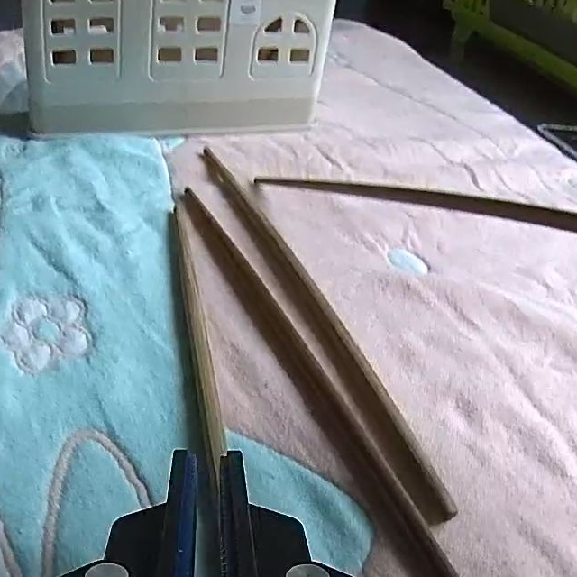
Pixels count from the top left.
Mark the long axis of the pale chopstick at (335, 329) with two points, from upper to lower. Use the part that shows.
(207, 148) and (453, 516)
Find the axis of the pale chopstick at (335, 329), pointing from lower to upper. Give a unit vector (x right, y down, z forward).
[-0.42, -0.65, 0.64]
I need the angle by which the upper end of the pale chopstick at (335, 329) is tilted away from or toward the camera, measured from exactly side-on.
40° away from the camera
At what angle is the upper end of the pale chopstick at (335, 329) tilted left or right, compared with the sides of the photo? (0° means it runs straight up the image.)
34° left
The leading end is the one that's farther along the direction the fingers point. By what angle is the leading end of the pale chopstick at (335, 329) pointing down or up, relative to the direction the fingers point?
31° up
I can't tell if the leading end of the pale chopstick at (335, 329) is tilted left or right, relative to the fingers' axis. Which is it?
Left
